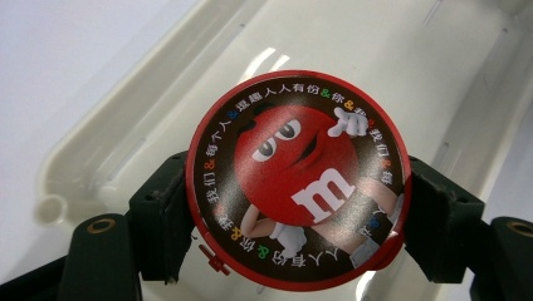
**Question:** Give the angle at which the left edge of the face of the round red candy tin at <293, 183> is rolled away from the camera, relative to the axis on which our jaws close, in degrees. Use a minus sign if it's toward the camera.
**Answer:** 0

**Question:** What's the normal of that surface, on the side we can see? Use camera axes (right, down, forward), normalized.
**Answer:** [0.01, -0.19, -0.98]

